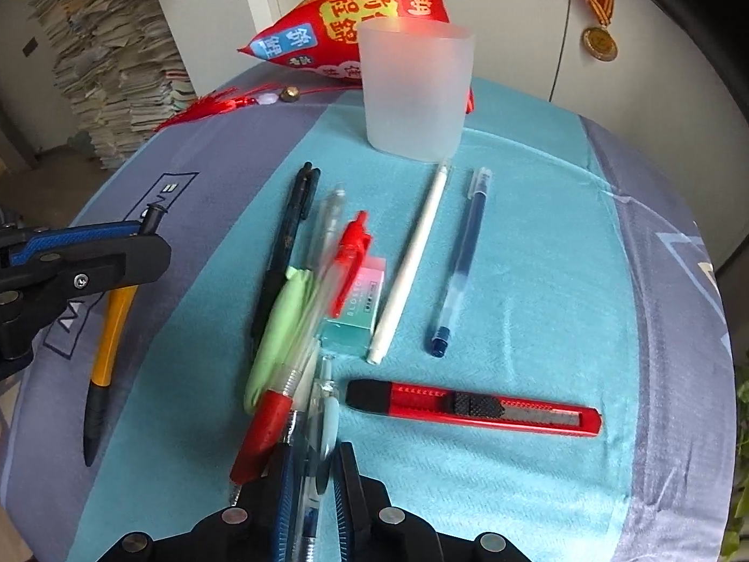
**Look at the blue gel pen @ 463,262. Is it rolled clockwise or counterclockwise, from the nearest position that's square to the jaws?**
clockwise

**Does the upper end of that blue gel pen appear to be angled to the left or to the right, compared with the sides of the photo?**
to the right

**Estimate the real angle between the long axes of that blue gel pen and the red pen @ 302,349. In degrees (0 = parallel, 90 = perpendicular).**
2 degrees

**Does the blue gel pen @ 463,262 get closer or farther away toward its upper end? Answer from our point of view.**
farther away

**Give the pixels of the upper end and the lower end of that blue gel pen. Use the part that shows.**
483,167 and 436,357

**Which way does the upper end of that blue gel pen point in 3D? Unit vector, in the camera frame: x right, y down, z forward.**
[0.34, -0.76, 0.55]

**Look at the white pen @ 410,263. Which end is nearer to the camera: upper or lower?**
the lower end

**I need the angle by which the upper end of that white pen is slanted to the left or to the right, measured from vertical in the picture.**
to the right by 20 degrees

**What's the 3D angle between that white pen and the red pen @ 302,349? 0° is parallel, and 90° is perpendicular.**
1 degree

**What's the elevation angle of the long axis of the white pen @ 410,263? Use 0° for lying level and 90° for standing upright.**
1 degree

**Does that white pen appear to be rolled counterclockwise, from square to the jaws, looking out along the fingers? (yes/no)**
no

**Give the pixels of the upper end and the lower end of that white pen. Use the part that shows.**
444,162 and 371,364

